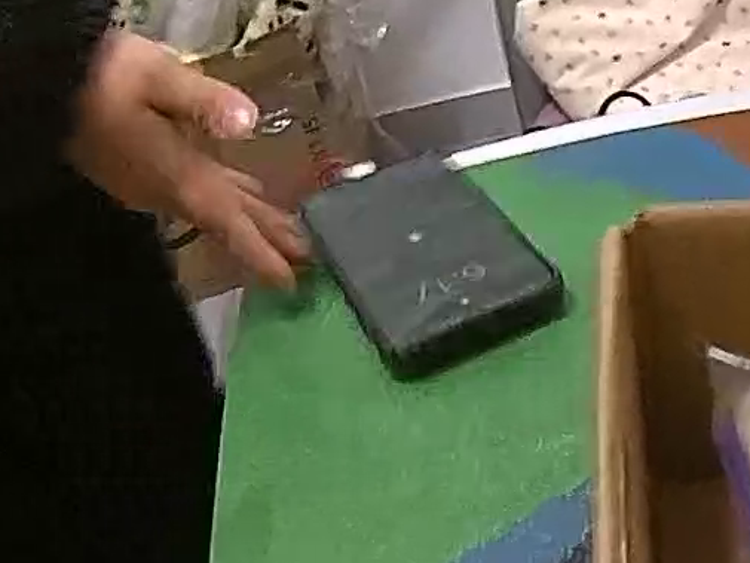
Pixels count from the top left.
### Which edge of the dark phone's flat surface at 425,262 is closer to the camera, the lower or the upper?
lower

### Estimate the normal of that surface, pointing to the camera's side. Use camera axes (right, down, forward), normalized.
[-0.29, -0.81, -0.52]

